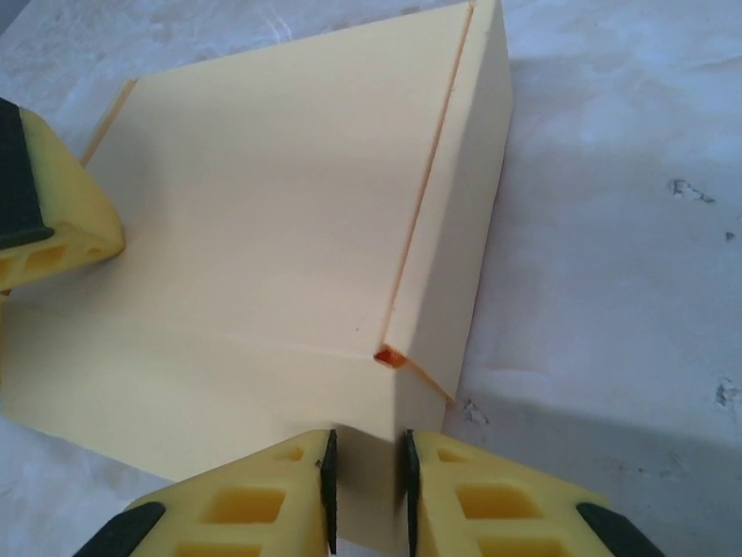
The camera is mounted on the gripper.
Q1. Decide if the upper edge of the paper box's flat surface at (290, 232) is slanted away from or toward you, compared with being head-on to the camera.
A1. away

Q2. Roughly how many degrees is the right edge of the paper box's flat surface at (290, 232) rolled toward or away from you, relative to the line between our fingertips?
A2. toward by 23 degrees

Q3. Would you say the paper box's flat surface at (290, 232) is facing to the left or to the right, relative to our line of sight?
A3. left

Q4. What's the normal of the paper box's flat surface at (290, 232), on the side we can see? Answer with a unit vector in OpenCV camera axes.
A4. (-0.38, -0.39, -0.84)

